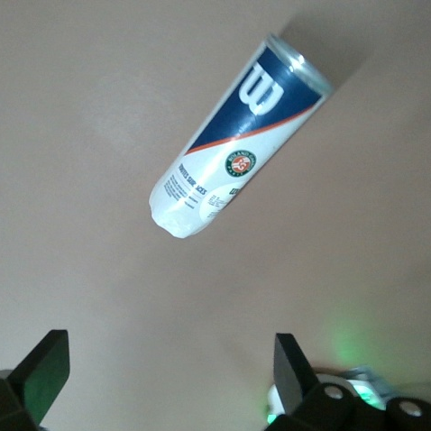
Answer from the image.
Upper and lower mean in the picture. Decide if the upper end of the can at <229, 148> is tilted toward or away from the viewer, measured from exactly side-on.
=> Toward
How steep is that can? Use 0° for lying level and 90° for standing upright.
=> 0 degrees
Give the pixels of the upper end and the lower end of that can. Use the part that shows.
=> <307, 60> and <161, 227>
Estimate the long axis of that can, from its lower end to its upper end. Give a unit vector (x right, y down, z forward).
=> [0.61, -0.63, -0.48]
